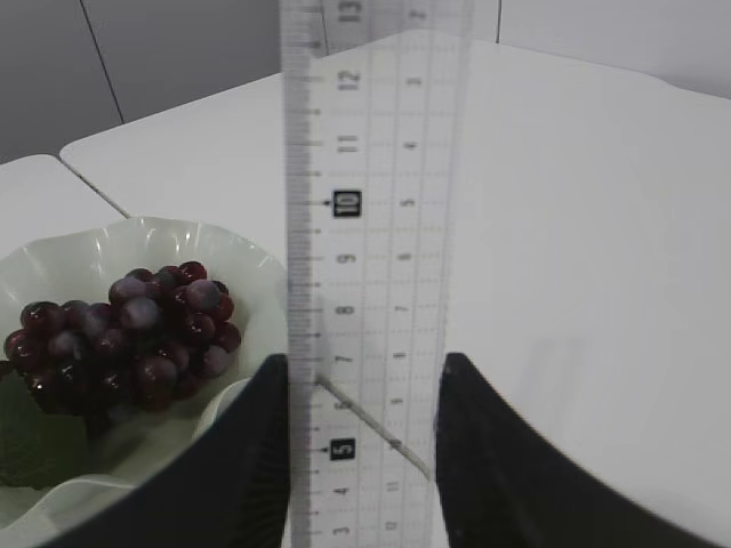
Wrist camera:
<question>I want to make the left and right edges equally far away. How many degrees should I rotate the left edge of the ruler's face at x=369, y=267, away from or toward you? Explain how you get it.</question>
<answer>Normal (right, down, forward): (0.13, 0.32, -0.94)
Result: turn it away from me by 8°</answer>
